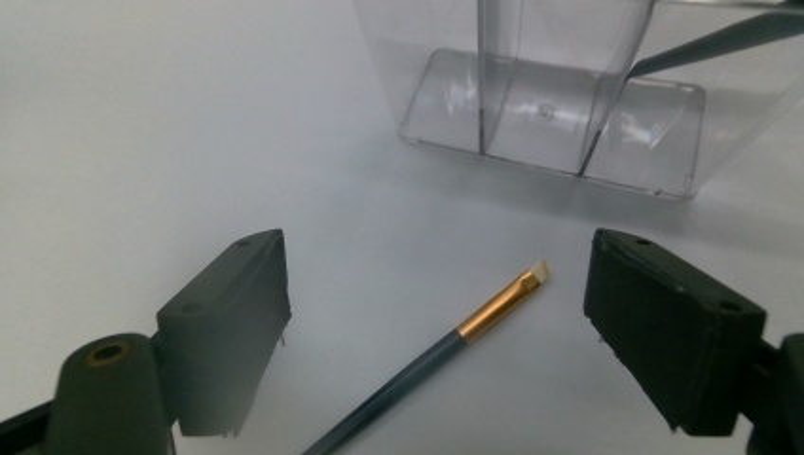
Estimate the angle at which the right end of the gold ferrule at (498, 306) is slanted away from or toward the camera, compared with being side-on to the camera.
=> away by 11 degrees
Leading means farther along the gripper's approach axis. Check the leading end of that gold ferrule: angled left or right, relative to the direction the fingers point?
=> right
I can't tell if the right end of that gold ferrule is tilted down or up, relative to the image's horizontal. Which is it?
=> up
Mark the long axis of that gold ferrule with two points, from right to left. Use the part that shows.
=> (535, 276) and (462, 336)
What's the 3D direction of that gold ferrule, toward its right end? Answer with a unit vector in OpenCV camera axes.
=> [0.79, -0.60, 0.13]
